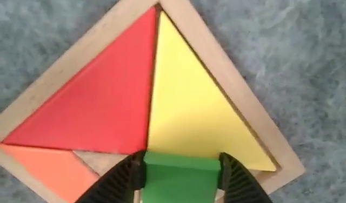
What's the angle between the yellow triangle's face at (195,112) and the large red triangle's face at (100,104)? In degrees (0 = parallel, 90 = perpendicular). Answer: 2°
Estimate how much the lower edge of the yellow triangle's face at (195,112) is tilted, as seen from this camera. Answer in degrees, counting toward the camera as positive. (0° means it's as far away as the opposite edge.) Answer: -21
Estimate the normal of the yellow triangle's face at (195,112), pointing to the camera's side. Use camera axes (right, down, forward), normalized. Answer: x=0.01, y=0.31, z=-0.95
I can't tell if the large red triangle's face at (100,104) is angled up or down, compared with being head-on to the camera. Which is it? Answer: down
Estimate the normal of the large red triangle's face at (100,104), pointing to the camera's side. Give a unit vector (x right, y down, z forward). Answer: x=-0.01, y=0.29, z=-0.96
